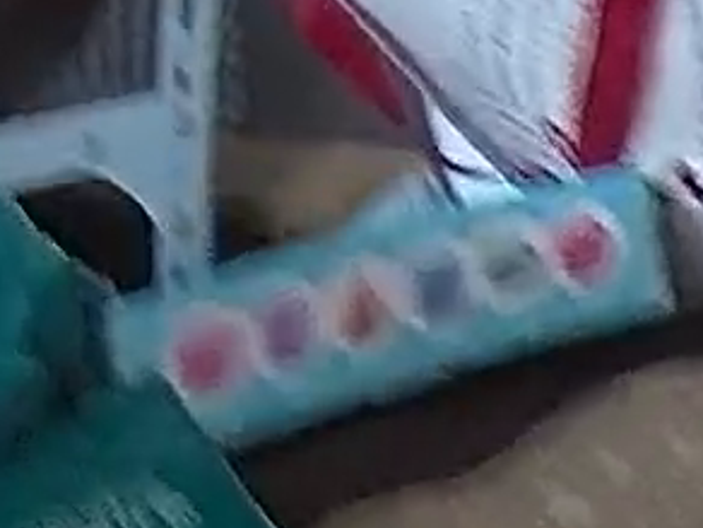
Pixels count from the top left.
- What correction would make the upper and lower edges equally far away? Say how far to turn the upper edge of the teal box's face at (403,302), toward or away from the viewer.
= turn it toward the viewer by 5 degrees
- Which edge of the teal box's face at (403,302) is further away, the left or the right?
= the right edge
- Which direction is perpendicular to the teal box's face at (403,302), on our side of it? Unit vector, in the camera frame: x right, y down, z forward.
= x=0.24, y=-0.10, z=-0.96
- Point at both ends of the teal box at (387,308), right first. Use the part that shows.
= (667,243) and (115,393)
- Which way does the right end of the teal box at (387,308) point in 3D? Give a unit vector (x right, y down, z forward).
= x=0.95, y=-0.17, z=0.26
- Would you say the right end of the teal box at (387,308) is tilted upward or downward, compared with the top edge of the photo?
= upward
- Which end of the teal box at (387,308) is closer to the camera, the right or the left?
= the left end
